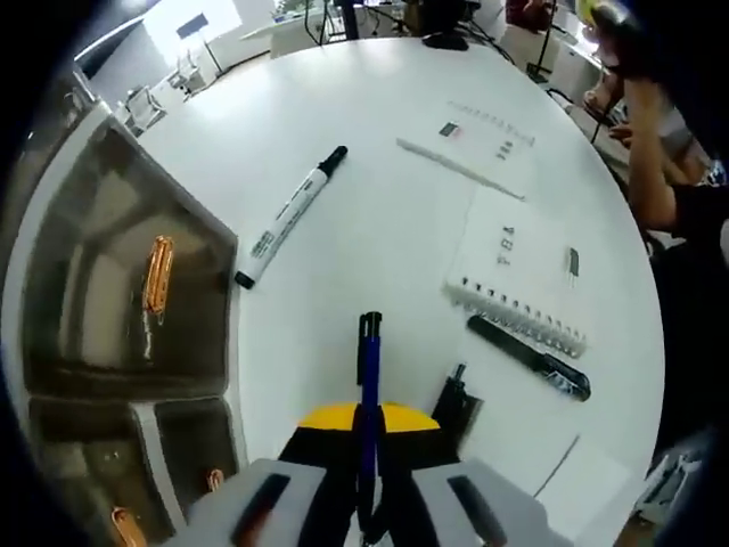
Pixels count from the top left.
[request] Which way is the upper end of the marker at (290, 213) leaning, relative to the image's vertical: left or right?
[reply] right
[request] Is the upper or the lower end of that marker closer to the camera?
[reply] lower
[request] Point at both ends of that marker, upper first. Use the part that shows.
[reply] (345, 146) and (242, 286)
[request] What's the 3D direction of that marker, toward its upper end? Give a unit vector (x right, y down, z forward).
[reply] (0.50, -0.84, 0.21)
